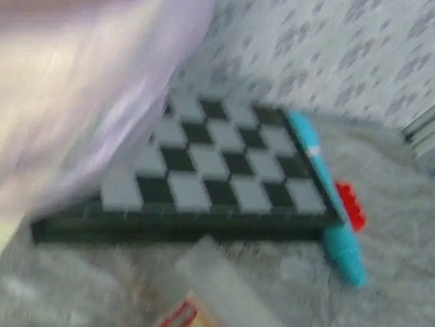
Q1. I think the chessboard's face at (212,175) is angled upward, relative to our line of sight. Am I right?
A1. Yes

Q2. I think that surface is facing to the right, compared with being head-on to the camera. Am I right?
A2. Yes

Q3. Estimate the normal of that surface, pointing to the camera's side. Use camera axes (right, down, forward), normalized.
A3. (0.54, -0.59, -0.60)

